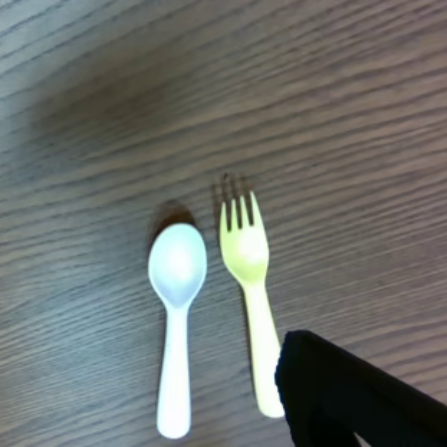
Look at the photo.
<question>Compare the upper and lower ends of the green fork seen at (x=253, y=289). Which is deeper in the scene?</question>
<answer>Lower</answer>
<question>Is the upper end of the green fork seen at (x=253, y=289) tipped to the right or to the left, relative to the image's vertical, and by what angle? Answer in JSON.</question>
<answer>{"direction": "left", "degrees": 9}</answer>
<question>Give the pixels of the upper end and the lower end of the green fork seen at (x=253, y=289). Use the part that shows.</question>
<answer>(x=234, y=175) and (x=274, y=417)</answer>
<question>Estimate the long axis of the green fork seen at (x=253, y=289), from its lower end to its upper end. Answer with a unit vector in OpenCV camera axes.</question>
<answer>(-0.14, -0.90, -0.41)</answer>
